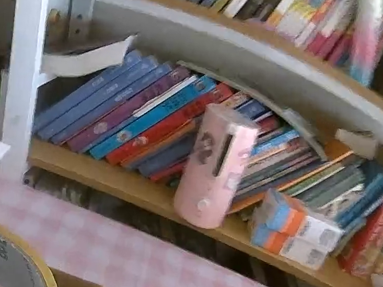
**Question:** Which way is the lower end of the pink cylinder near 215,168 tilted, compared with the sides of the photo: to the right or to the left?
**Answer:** Left

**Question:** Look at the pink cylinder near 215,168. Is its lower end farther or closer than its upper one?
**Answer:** Farther

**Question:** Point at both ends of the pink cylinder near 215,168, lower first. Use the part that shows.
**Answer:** 193,225 and 233,109

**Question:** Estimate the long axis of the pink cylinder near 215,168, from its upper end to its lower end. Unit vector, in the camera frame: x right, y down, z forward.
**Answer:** [-0.31, 0.90, 0.30]

